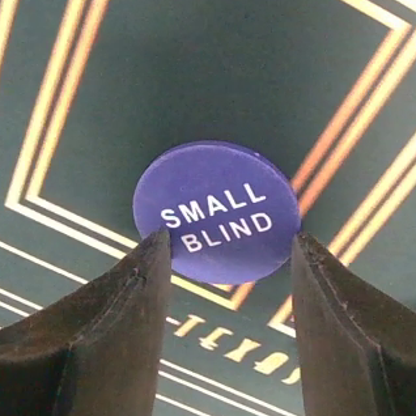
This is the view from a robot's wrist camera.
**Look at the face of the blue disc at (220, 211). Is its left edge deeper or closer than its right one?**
Deeper

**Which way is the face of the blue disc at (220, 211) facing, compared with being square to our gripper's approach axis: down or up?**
Up

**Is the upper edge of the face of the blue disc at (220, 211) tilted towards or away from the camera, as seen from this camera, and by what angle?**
32° towards

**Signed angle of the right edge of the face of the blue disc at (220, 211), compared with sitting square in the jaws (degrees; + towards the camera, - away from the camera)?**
7

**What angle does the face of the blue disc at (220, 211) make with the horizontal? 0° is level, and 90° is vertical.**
2°

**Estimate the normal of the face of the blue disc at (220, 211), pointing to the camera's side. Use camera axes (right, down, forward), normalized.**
[-0.17, 0.53, -0.83]

